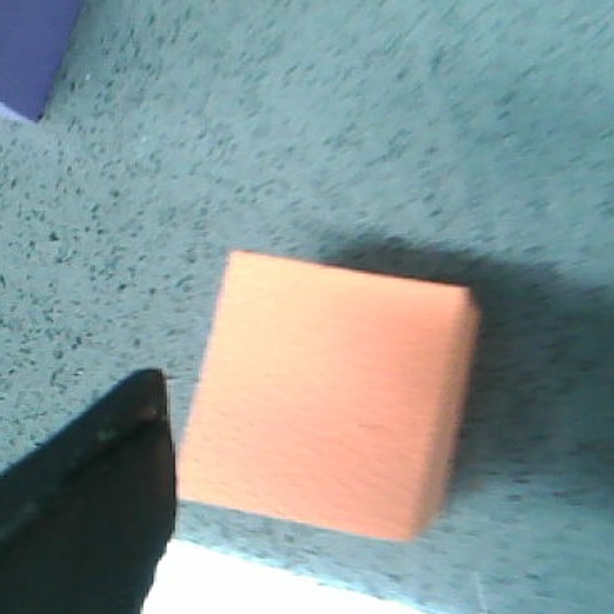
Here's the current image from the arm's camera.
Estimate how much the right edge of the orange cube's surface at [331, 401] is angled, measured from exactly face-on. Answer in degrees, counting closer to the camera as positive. 12
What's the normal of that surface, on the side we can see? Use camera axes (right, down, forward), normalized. (-0.24, -0.10, -0.96)
